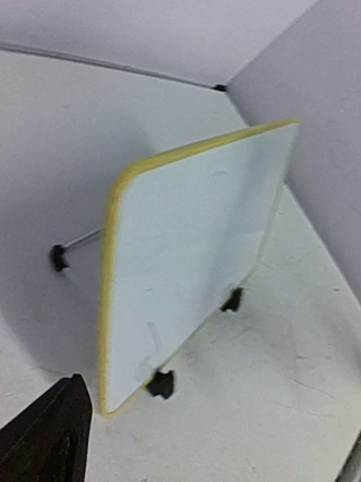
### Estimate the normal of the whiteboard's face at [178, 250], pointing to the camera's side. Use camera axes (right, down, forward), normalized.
[0.82, 0.42, -0.39]

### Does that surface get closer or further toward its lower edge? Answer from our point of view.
further

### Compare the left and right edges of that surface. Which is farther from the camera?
the right edge

